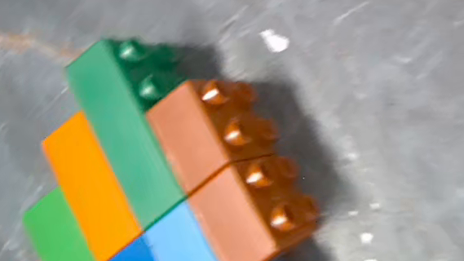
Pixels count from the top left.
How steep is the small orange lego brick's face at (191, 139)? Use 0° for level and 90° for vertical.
1°

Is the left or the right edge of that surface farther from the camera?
Left

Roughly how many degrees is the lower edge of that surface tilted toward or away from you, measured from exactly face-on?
Away by 3°

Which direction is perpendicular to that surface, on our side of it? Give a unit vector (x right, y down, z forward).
[-0.54, 0.03, -0.84]

